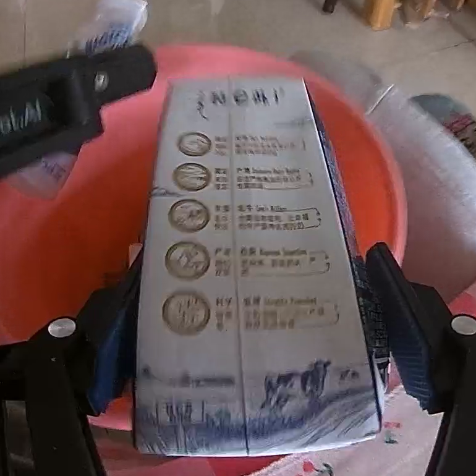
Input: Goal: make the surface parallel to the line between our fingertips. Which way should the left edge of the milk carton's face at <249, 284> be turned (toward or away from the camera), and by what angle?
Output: Turn it away from the camera by 3 deg
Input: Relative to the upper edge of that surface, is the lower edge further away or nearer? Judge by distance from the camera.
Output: Nearer
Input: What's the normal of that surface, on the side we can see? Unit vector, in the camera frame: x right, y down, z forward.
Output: [-0.01, -0.48, -0.88]
